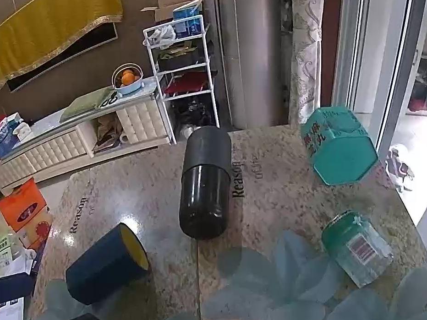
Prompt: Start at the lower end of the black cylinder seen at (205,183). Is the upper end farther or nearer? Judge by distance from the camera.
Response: farther

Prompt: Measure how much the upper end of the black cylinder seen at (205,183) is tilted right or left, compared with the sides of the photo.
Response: 3° right

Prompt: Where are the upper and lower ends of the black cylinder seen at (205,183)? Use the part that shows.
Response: (209,126) and (203,239)

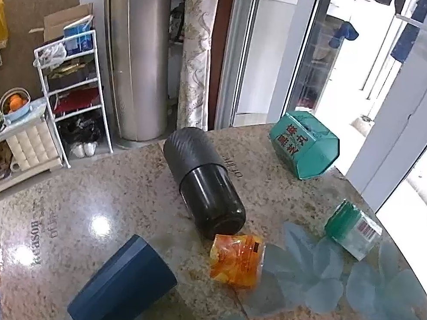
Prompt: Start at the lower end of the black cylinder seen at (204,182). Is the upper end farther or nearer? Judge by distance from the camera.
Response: farther

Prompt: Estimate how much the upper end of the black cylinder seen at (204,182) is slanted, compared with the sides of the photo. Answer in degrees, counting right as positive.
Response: -26

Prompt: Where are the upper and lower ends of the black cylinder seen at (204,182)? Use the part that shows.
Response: (178,129) and (230,236)

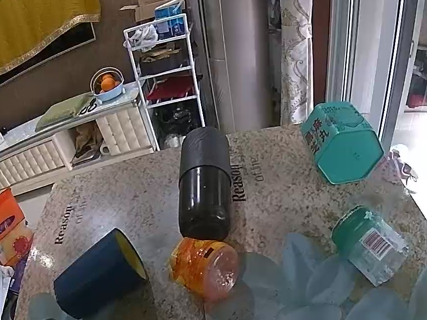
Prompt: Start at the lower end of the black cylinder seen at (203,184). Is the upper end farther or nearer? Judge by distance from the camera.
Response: farther

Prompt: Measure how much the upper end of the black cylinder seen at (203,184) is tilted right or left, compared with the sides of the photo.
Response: 1° left

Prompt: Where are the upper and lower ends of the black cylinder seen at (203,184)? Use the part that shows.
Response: (203,127) and (205,240)

